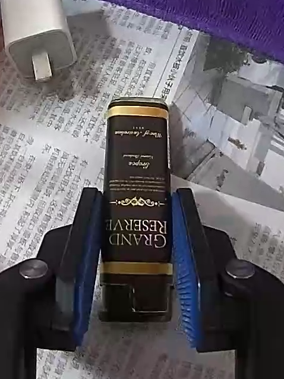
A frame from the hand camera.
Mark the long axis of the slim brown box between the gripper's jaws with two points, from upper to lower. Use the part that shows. column 136, row 97 and column 138, row 321
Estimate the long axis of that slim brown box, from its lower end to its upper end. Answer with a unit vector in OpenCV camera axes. (-0.01, -0.96, 0.29)
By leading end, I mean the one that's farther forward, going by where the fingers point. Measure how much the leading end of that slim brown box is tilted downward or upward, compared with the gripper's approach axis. Up by 46 deg.
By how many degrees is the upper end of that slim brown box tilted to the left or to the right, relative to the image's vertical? 0 deg.
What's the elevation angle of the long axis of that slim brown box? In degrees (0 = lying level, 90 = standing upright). 3 deg.
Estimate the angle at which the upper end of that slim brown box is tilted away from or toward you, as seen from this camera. Away by 15 deg.
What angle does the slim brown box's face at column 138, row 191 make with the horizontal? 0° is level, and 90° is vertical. 8 deg.
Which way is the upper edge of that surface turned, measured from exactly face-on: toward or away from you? Away.
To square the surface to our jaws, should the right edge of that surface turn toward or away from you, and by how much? Turn it toward me by 4 deg.
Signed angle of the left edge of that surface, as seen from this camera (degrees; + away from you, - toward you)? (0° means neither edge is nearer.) -5
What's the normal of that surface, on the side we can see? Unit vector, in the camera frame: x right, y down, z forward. (0.09, -0.30, -0.95)
